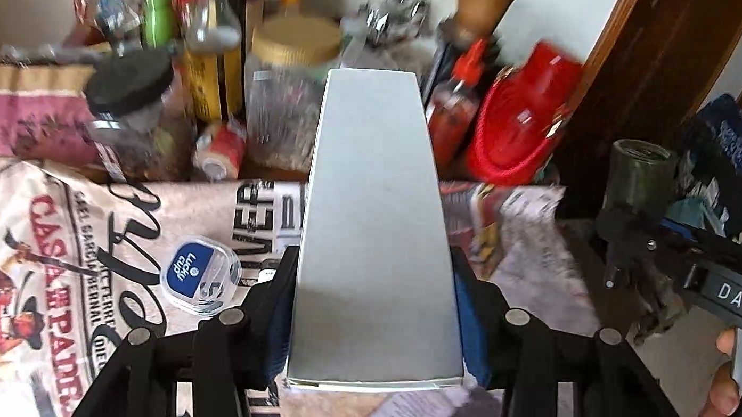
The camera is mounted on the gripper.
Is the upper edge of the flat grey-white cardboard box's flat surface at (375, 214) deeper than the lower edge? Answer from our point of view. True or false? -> True
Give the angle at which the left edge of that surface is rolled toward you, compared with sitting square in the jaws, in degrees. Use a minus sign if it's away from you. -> 3
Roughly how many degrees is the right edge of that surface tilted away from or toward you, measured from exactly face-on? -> Away from me by 5°
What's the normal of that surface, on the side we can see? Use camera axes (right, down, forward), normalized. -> x=0.06, y=-0.57, z=-0.82
